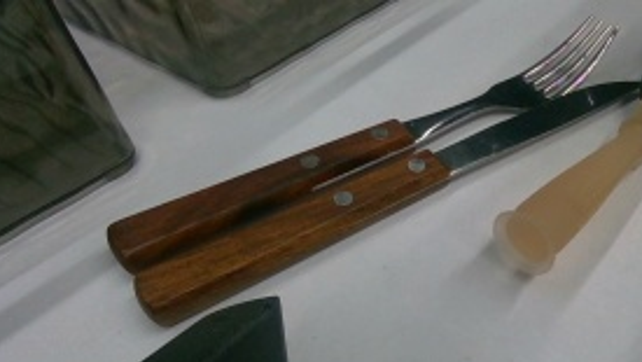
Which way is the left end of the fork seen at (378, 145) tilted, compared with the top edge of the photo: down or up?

Down

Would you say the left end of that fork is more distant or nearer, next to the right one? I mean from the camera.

Nearer

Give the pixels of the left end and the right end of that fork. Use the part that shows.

(112, 250) and (622, 50)

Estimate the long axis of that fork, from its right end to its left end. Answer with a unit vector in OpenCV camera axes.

x=-0.87, y=0.38, z=-0.32

